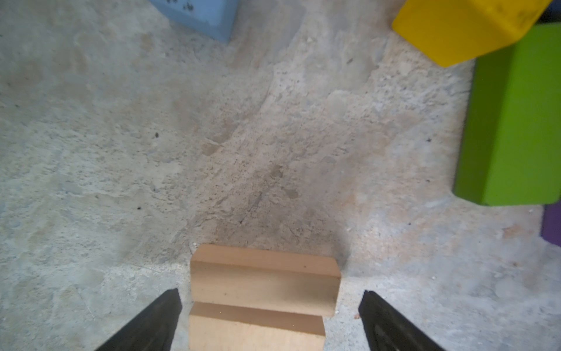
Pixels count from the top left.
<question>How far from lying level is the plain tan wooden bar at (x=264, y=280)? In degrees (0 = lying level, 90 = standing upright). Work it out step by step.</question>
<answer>Ends: right (x=341, y=292); left (x=188, y=269)
Axis, left to right (right, down, forward): [0.99, 0.11, -0.01]
Up: [-0.01, 0.22, -0.98]
Result: 1 degree</answer>
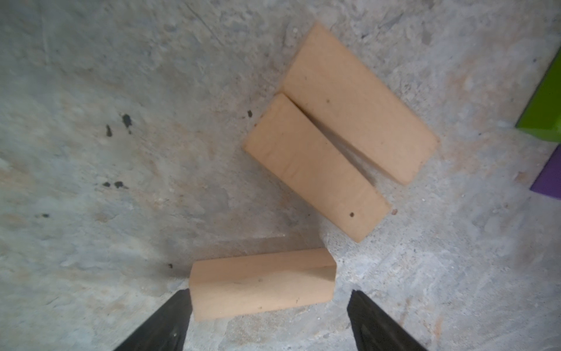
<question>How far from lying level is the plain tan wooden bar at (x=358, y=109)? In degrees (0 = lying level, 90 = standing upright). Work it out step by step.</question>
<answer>Ends: left (x=295, y=55); right (x=426, y=168)
Axis, right to left (right, down, forward): [-0.82, -0.46, -0.32]
Up: [0.21, 0.28, -0.94]
Result: 0 degrees</answer>
